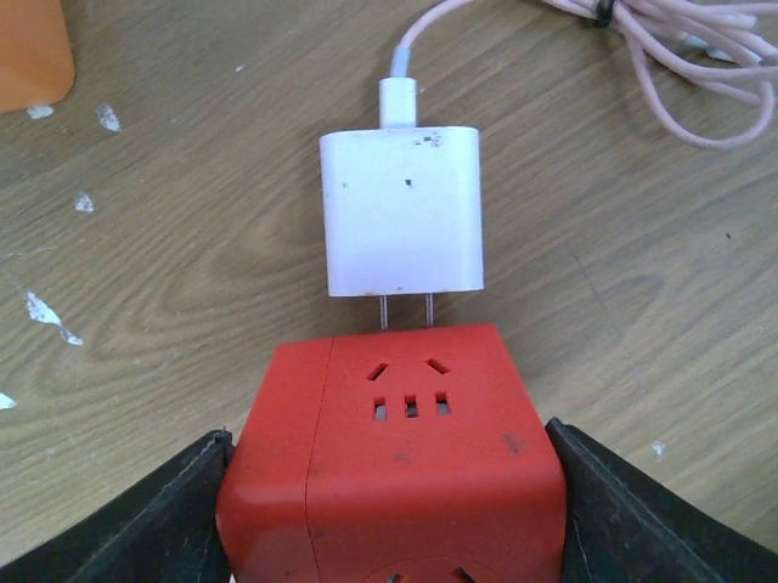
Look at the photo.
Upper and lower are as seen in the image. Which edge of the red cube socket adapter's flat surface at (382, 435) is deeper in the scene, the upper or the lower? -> upper
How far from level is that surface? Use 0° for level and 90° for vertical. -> 72 degrees
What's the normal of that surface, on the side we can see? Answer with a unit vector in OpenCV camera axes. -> [-0.08, -0.93, -0.36]
